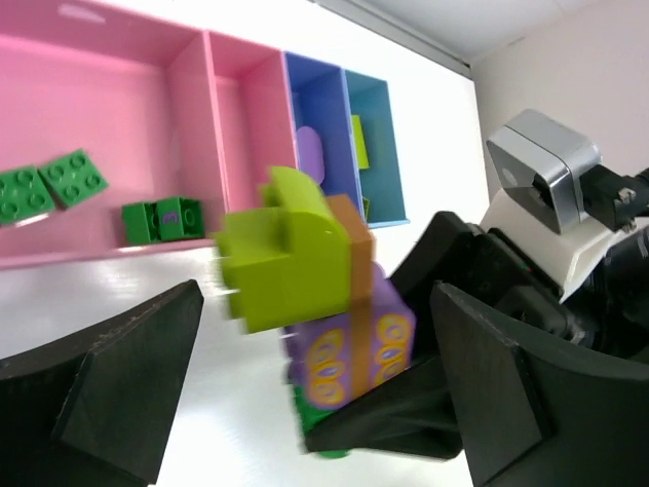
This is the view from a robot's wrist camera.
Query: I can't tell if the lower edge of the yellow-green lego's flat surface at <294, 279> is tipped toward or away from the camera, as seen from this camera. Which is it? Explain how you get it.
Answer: Normal (right, down, forward): (0.26, 0.51, -0.82)
Result: Away
